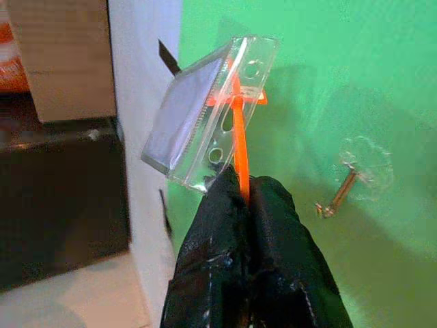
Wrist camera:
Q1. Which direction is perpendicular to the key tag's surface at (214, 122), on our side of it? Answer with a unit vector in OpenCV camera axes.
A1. (-0.20, 0.03, -0.98)

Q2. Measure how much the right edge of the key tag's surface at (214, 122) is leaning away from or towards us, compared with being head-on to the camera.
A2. 13° towards us

